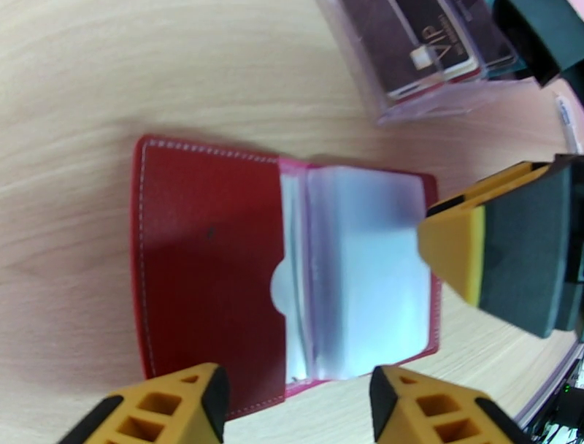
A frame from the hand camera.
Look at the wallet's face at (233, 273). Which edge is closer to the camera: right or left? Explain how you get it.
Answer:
Normal (right, down, forward): [0.59, -0.05, -0.81]
Result: the left edge
